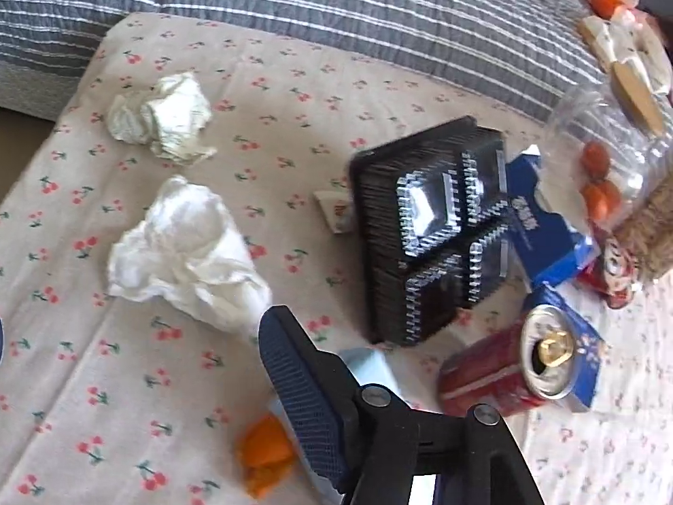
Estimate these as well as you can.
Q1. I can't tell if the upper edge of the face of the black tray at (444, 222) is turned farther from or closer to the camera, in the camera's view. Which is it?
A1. Closer.

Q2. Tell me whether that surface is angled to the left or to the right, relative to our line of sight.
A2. Right.

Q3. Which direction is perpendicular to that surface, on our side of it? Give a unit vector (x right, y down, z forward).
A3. (0.53, 0.24, -0.81)

